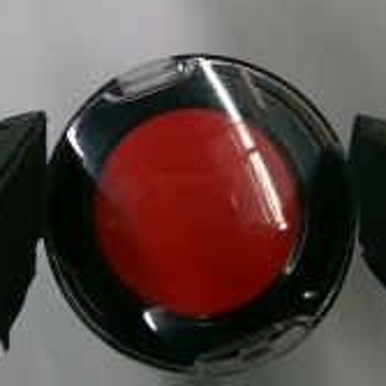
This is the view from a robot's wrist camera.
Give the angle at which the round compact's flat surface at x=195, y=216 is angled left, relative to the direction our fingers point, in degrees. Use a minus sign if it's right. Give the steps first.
Normal (right, down, forward): (0.09, -0.02, -1.00)
Fingers: (-0.09, -0.46, 0.88)
Result: 0

